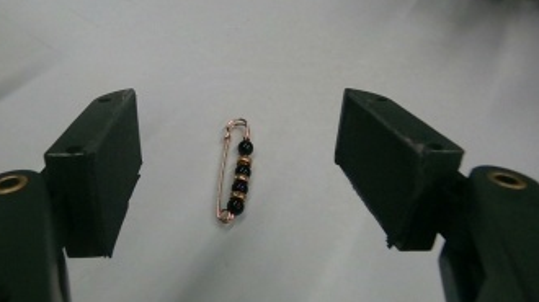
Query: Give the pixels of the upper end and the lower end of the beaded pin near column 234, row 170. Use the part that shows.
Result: column 240, row 118 and column 228, row 223
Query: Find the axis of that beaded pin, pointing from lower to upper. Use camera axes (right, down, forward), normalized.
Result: (0.03, -0.81, 0.58)
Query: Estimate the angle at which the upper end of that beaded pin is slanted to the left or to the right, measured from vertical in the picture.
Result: 6 degrees right
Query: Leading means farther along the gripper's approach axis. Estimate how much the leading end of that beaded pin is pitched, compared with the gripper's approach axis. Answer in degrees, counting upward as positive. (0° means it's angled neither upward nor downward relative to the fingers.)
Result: 35
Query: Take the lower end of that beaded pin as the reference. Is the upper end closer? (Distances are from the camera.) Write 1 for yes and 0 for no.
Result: 0
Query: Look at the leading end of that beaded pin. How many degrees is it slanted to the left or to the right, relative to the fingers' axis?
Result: 8 degrees right
